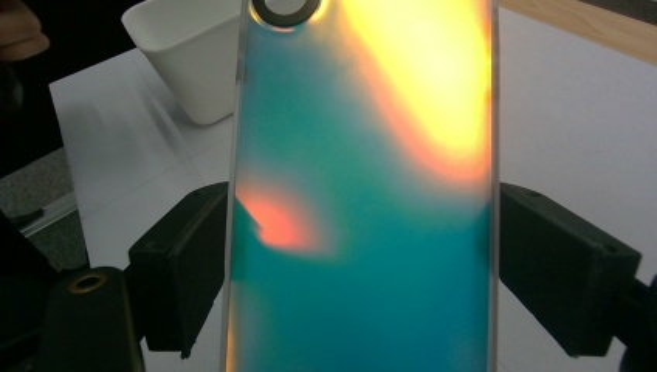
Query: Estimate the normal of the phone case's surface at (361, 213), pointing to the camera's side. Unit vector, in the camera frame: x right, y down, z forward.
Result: (0.01, -0.06, -1.00)
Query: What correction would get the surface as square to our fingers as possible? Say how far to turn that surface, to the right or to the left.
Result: 0 degrees.
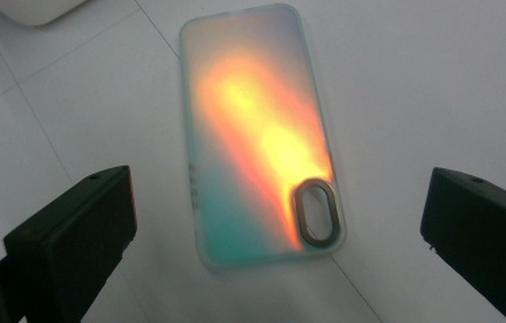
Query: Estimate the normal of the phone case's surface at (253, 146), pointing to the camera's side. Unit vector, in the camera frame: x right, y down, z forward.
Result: (-0.05, -0.25, -0.97)
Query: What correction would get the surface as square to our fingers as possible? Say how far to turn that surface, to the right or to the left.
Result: Turn it to the right by 4 degrees.
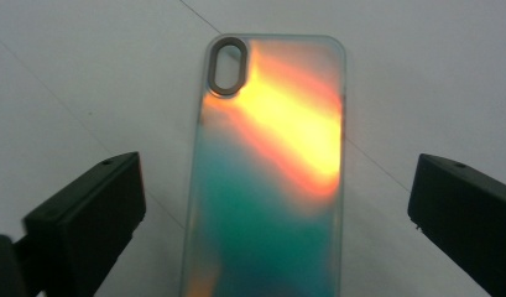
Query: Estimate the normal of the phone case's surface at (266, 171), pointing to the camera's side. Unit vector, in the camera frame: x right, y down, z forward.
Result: (-0.06, -0.14, -0.99)
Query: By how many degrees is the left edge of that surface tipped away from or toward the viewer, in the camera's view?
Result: Away from the viewer by 1 degree.
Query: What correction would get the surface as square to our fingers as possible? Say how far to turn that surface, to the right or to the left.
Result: Turn it to the right by 5 degrees.
